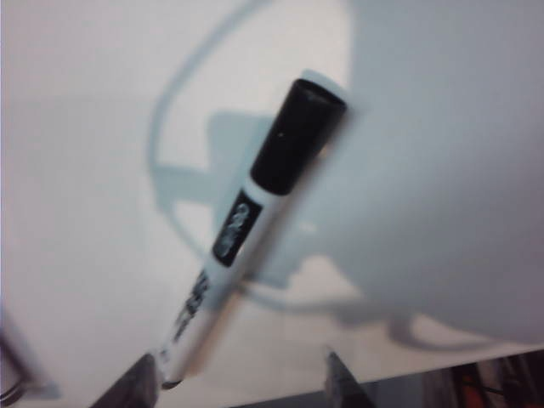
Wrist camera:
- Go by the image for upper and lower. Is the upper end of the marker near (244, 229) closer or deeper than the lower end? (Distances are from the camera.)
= closer
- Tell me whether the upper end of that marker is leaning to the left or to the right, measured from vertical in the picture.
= right
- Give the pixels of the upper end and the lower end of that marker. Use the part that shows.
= (321, 86) and (159, 387)
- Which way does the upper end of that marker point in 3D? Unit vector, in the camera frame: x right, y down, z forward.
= x=0.42, y=-0.75, z=-0.51
